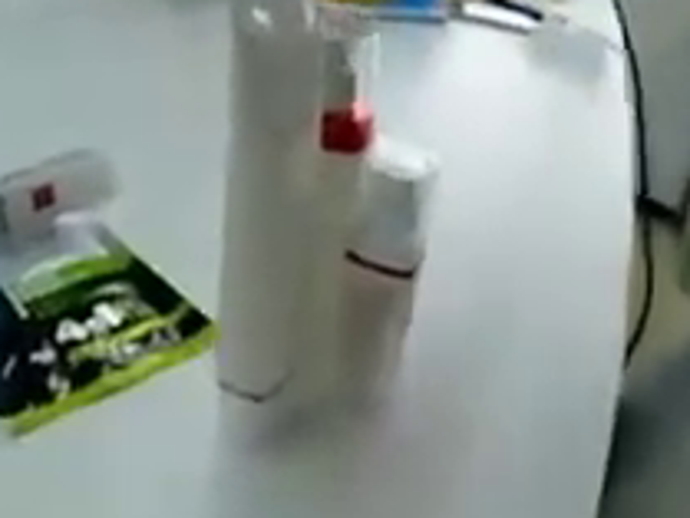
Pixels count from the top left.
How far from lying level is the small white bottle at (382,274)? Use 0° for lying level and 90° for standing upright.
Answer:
86°
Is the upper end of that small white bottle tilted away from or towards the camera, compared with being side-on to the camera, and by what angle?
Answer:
31° towards the camera
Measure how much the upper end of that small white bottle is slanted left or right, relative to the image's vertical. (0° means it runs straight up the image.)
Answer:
10° right
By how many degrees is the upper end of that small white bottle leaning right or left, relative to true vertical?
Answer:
1° left
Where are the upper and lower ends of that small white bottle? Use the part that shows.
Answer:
(401,143) and (357,404)
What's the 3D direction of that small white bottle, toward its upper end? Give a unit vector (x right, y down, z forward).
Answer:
[0.13, -0.87, -0.48]
